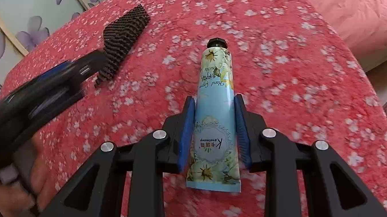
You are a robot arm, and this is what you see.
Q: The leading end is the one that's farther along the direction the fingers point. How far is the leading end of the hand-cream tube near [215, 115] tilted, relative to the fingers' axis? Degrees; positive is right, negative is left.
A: 3
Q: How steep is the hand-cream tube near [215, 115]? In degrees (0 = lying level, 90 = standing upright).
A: 1 degree
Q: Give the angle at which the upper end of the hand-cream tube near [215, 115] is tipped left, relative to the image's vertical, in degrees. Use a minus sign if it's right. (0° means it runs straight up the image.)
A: -2
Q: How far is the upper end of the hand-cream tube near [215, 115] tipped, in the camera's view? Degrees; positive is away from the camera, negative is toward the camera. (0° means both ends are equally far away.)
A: 25
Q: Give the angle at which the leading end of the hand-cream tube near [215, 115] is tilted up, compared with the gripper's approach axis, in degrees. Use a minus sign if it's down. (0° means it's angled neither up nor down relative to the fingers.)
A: 36
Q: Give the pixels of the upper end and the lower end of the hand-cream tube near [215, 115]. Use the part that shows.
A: [218, 38] and [212, 192]
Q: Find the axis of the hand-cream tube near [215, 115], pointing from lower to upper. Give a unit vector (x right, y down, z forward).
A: (0.10, -0.92, 0.37)
